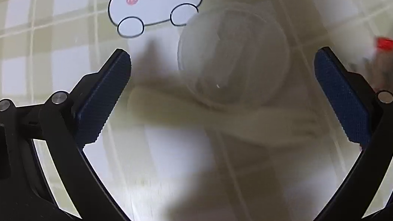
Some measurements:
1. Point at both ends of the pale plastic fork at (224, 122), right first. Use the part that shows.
(321, 128) and (128, 99)
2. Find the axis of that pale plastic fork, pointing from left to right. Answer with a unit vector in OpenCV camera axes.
x=0.98, y=0.19, z=-0.09
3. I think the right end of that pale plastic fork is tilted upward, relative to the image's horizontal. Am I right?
no
